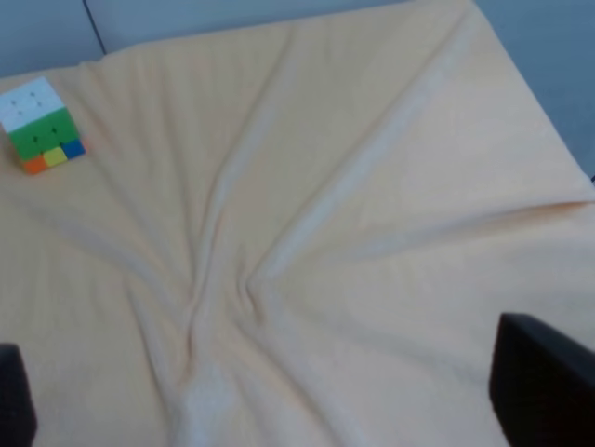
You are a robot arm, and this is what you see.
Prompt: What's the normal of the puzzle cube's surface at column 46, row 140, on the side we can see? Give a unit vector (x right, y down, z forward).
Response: x=0.51, y=0.61, z=-0.60

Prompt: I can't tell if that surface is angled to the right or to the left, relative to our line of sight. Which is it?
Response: Right.

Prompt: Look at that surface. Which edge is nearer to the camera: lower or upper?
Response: Upper.

